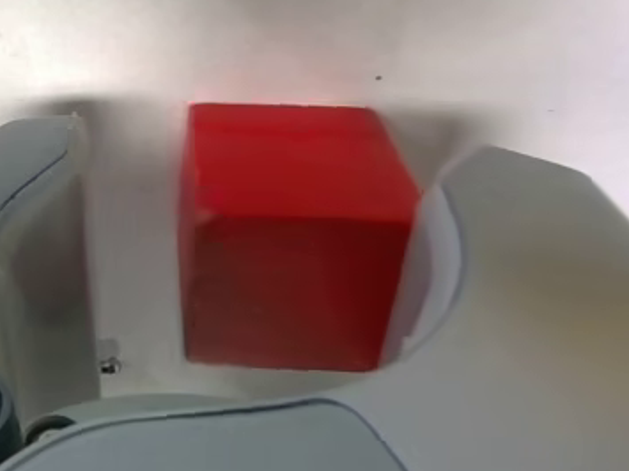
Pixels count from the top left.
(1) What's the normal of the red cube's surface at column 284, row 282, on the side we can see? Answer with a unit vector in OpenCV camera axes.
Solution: [0.13, 0.58, -0.80]
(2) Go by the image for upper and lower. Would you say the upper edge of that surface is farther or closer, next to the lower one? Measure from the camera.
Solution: Closer
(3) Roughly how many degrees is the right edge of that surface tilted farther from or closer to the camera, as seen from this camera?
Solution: 7° farther
